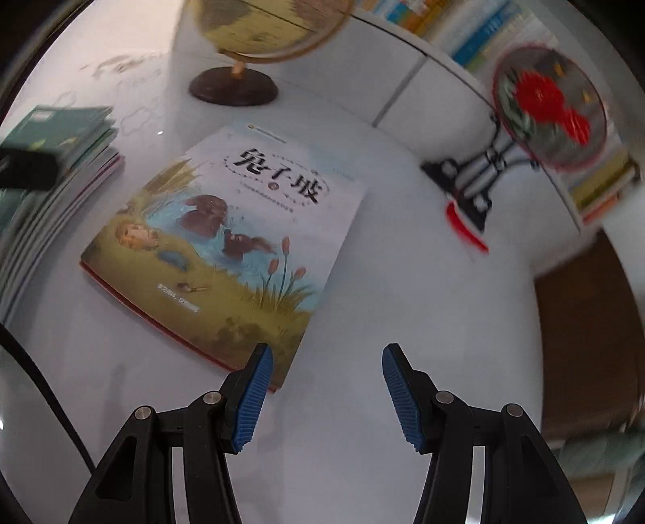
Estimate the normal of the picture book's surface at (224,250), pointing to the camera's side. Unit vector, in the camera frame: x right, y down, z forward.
x=0.44, y=-0.49, z=-0.75
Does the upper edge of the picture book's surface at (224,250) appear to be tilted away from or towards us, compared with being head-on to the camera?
Away.
